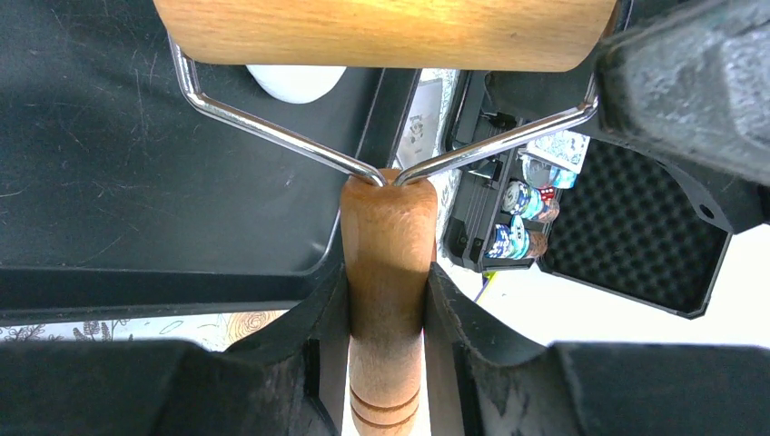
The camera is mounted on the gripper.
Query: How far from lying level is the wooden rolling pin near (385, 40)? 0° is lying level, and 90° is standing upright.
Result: 50 degrees
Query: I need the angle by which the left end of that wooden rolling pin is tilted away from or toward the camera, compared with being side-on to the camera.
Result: 0 degrees
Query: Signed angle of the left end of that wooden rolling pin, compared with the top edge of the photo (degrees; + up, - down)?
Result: 1
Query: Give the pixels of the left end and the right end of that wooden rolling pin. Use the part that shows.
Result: (162, 40) and (605, 44)
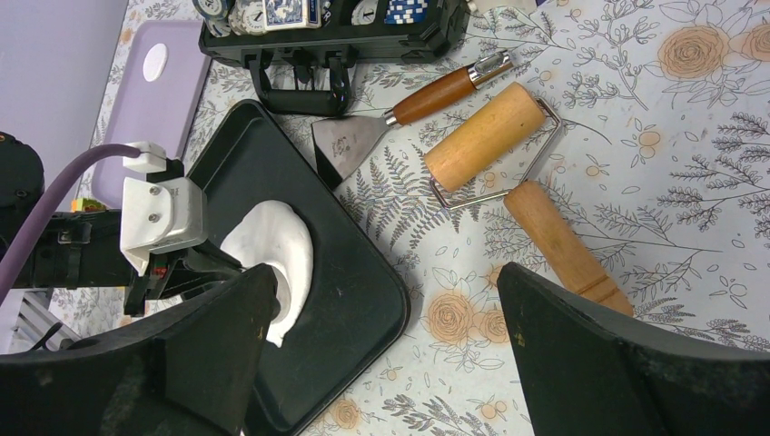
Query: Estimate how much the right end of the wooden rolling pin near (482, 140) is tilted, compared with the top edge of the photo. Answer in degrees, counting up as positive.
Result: 37
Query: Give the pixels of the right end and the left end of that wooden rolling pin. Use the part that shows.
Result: (534, 100) and (434, 177)
